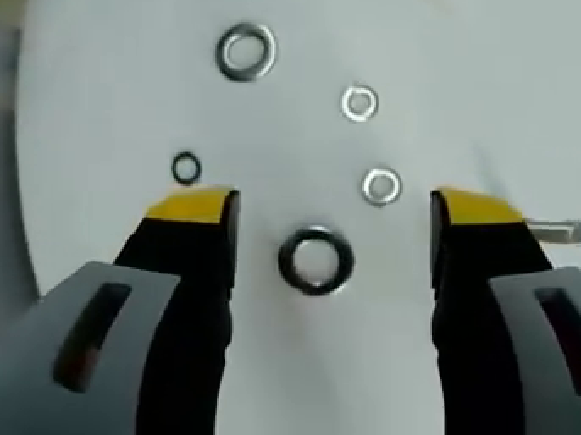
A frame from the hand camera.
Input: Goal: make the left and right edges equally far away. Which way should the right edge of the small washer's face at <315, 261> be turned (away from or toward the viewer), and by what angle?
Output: Turn it away from the viewer by 6°
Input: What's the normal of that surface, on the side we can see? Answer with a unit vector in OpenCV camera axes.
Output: x=-0.17, y=0.03, z=-0.99
